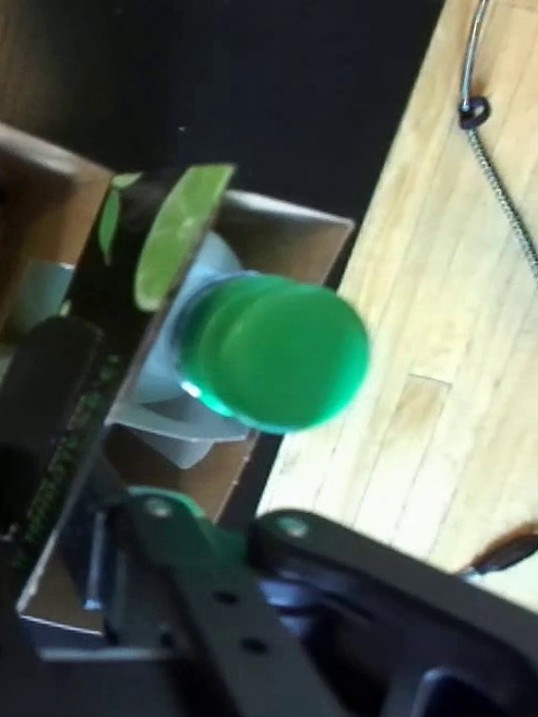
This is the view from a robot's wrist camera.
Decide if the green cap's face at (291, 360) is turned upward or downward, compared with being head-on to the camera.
Down
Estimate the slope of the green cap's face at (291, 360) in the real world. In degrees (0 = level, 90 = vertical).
4°
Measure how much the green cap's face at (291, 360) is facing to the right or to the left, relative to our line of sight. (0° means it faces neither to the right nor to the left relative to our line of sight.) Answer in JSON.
{"direction": "right", "degrees": 28}
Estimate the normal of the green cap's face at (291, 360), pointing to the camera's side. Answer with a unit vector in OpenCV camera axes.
(0.44, 0.25, -0.86)
